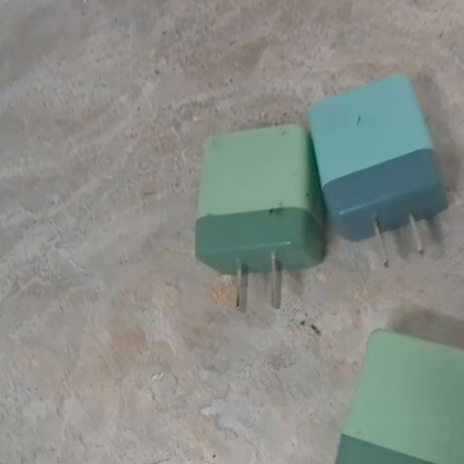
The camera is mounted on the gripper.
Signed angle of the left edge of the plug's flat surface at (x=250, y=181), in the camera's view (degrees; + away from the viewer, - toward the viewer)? 25
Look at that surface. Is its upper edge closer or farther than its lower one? Farther.
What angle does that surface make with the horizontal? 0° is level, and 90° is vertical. 3 deg.
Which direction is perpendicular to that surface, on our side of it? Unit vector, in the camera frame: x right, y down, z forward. [-0.42, -0.34, -0.84]
